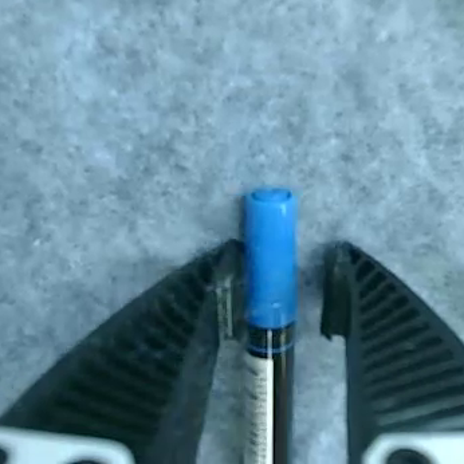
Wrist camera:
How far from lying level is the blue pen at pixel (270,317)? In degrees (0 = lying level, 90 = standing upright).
9 deg
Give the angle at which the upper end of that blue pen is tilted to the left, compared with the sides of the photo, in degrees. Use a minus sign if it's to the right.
0
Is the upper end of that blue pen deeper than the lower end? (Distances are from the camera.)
no
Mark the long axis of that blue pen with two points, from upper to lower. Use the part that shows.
(269,189) and (270,463)
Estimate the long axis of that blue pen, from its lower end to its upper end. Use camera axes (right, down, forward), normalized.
[-0.02, -0.95, -0.32]
